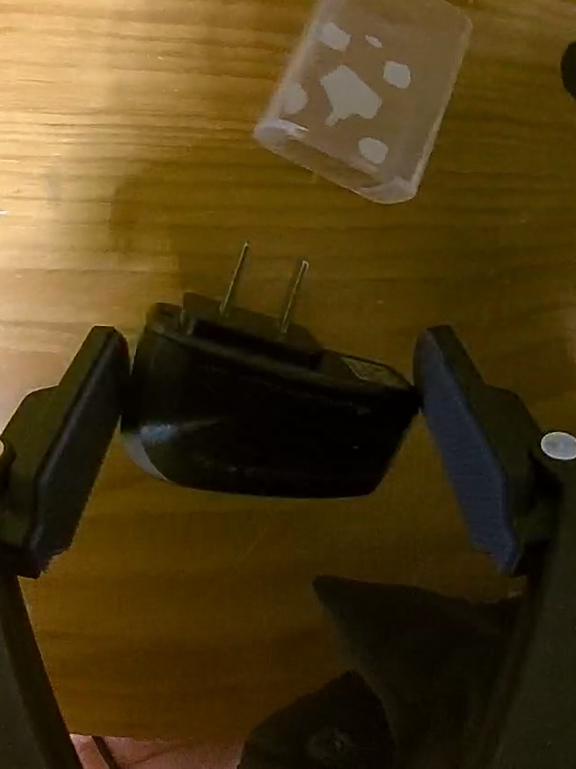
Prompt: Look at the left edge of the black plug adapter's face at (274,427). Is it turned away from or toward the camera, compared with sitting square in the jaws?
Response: Toward.

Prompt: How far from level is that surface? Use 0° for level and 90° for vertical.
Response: 14 degrees.

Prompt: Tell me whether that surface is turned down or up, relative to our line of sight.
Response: Down.

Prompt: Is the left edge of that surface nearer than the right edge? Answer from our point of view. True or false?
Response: True.

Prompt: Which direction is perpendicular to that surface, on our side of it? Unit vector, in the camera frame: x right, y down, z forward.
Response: x=0.19, y=0.45, z=-0.87

